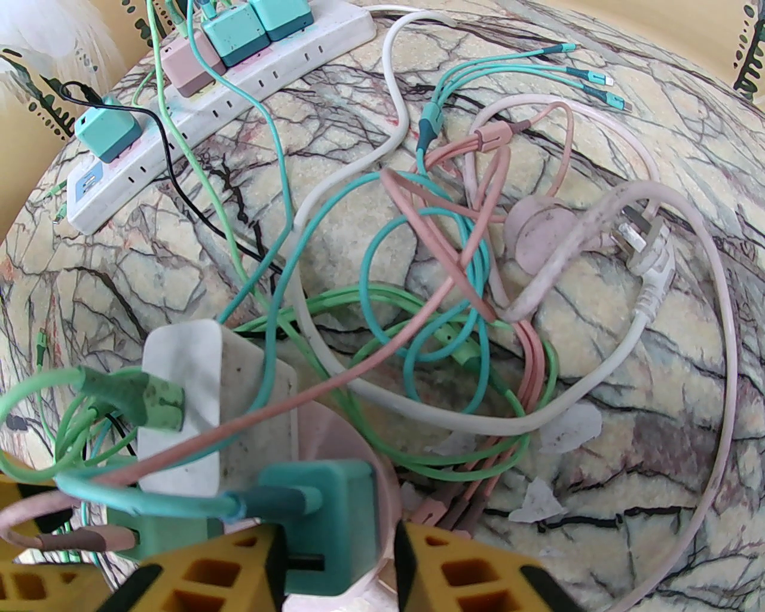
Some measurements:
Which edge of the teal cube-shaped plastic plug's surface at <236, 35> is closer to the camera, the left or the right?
left
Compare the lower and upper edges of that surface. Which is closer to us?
upper
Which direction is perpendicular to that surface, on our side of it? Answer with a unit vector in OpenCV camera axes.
x=0.56, y=0.69, z=-0.47
